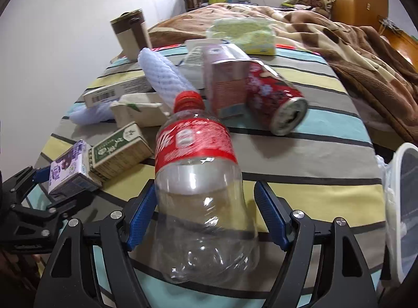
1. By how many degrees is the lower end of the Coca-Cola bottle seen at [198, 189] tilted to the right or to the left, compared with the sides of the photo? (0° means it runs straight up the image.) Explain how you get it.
Ends: lower [210, 285]; upper [188, 90]
Result: right by 6°
